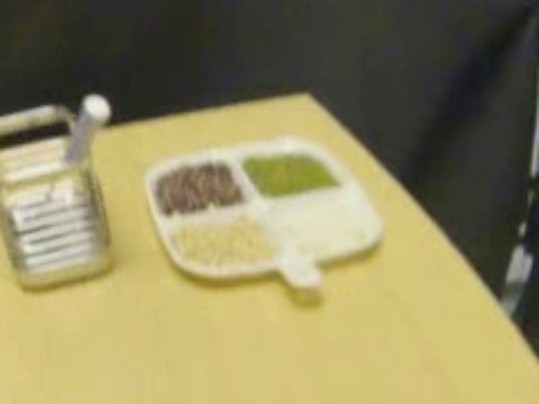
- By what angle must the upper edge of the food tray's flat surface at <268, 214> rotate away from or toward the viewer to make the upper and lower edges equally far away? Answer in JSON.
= {"turn": "toward", "degrees": 54}
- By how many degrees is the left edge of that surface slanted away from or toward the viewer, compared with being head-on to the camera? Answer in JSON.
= {"direction": "away", "degrees": 1}
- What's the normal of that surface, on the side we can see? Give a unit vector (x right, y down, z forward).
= (-0.01, -0.82, -0.57)
